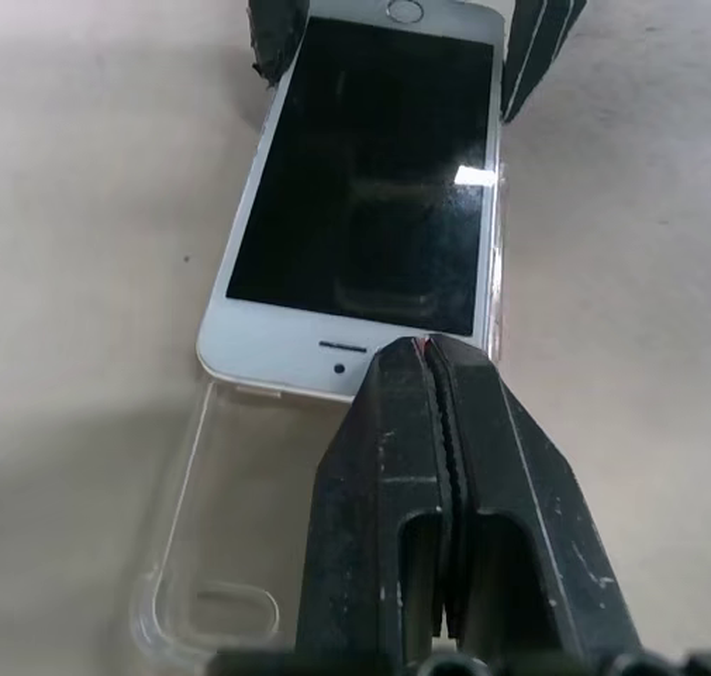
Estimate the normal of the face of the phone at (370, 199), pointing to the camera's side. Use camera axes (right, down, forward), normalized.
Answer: x=0.00, y=-0.39, z=-0.92
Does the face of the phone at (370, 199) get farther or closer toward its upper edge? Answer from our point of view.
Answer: farther
